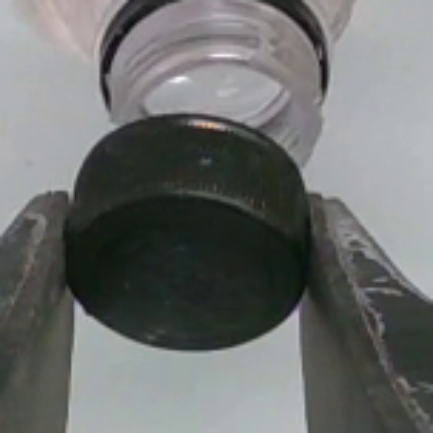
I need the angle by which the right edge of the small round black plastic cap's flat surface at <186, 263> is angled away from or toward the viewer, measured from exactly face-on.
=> toward by 6 deg
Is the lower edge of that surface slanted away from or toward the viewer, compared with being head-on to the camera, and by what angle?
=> away by 44 deg
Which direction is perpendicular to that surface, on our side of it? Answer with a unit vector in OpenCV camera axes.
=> x=-0.06, y=0.66, z=-0.75
